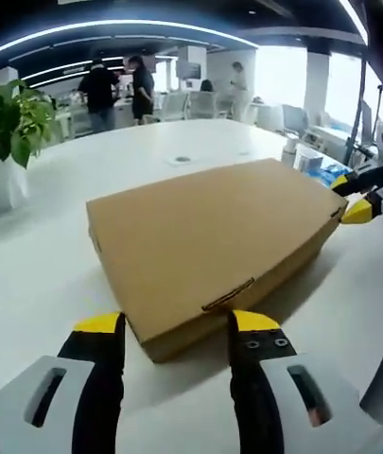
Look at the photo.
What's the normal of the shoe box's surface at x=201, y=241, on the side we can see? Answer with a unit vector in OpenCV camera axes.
[0.05, -0.76, -0.65]
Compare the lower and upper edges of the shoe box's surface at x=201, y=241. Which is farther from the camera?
Upper.
